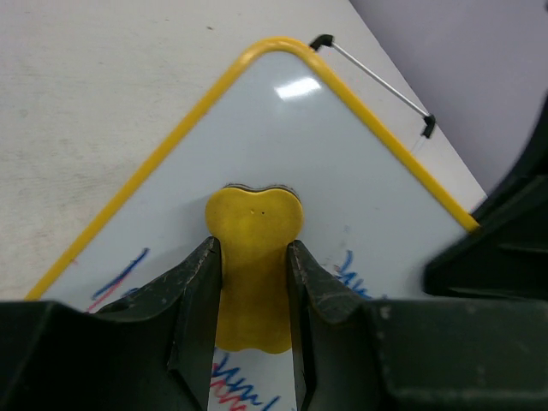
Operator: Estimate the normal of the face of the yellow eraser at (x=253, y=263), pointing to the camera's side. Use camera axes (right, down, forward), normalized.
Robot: (0.00, 0.11, -0.99)
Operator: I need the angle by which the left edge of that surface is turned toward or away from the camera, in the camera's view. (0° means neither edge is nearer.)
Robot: away from the camera by 4 degrees
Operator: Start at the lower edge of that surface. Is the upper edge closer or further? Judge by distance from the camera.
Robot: closer
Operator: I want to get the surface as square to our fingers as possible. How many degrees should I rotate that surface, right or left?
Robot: turn it right by 1 degree
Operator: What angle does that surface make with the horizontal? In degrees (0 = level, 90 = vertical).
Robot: 46 degrees
